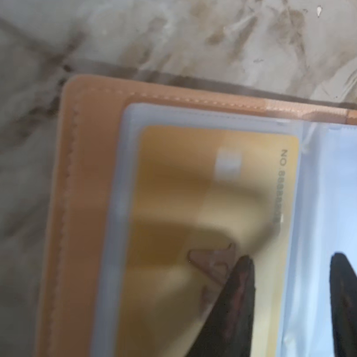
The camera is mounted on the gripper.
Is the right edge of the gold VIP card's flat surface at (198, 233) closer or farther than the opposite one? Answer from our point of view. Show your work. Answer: Normal (right, down, forward): [0.21, 0.22, -0.95]
Result: farther
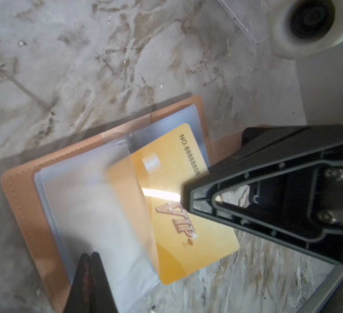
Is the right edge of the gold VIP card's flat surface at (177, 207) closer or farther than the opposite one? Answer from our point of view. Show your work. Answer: Normal (right, down, forward): [0.33, 0.06, -0.94]
Result: farther
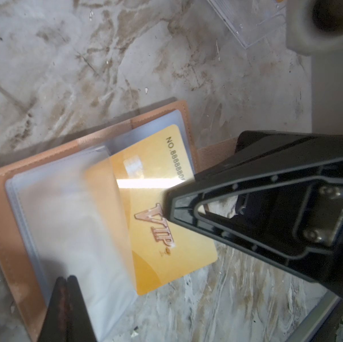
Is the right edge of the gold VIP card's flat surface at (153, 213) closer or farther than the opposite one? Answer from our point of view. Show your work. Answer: Normal (right, down, forward): [0.52, 0.08, -0.85]
Result: farther
